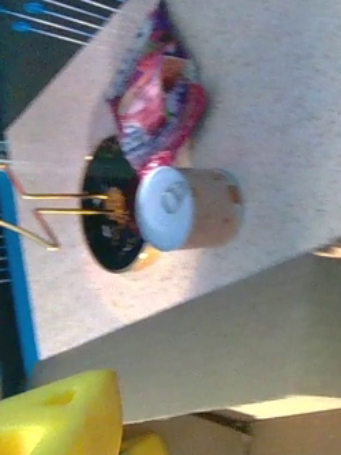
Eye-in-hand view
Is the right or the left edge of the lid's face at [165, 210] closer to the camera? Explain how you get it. Normal (right, down, forward): x=-0.76, y=0.04, z=-0.65
Result: right
